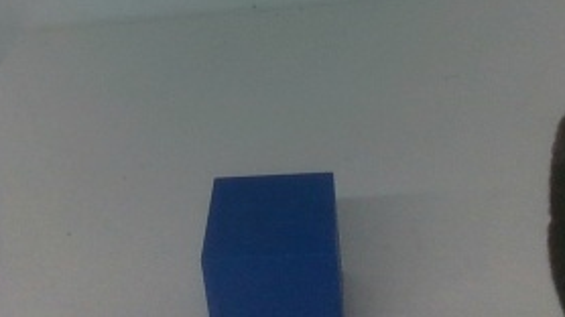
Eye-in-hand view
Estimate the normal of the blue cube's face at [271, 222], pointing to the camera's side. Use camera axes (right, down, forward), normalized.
x=-0.10, y=-0.80, z=-0.59

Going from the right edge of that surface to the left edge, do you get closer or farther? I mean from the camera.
Farther.

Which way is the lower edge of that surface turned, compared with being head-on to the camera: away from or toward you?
Toward.

